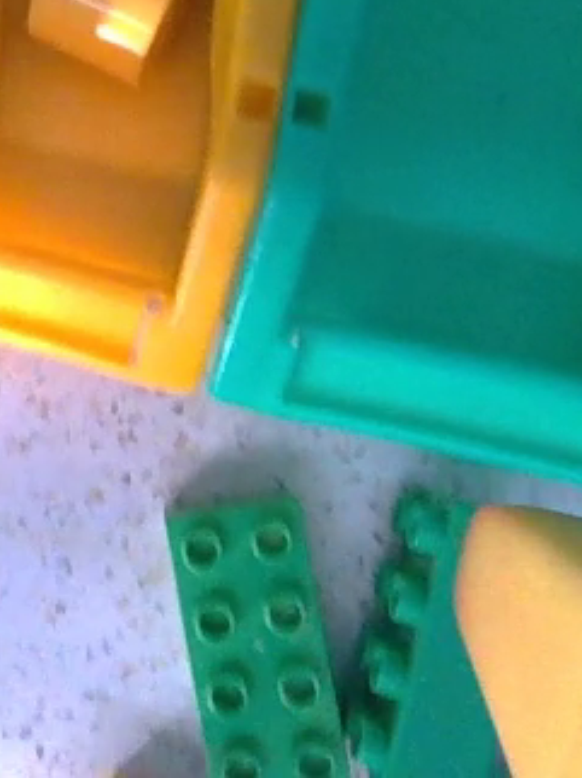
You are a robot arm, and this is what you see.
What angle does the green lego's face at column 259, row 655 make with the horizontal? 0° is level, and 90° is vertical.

1 degree.

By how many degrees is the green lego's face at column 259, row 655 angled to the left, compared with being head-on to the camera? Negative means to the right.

-5

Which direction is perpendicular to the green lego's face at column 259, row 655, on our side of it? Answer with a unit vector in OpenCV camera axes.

[0.13, 0.02, -0.99]

